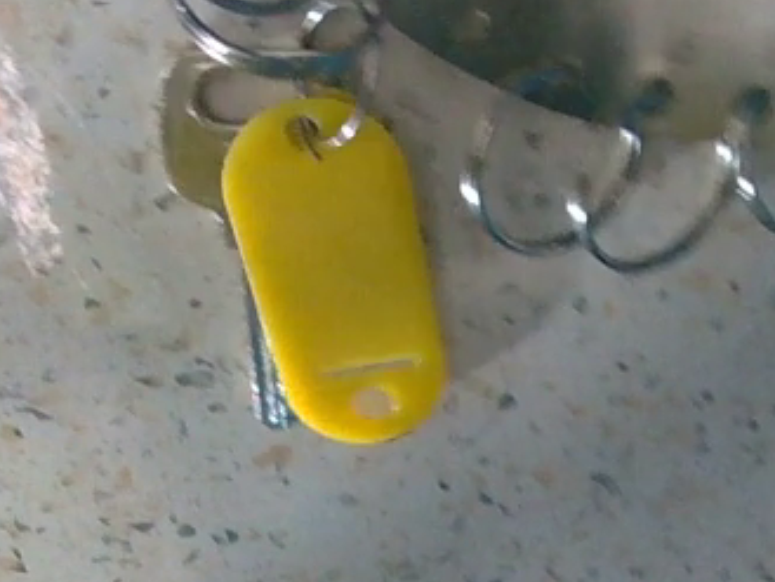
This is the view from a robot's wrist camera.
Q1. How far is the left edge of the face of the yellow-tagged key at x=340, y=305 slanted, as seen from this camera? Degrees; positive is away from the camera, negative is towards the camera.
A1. -1

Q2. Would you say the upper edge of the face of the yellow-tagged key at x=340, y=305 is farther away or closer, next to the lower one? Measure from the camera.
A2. closer

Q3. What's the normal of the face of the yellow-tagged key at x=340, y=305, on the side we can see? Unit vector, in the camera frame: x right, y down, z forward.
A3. (0.07, 0.43, -0.90)

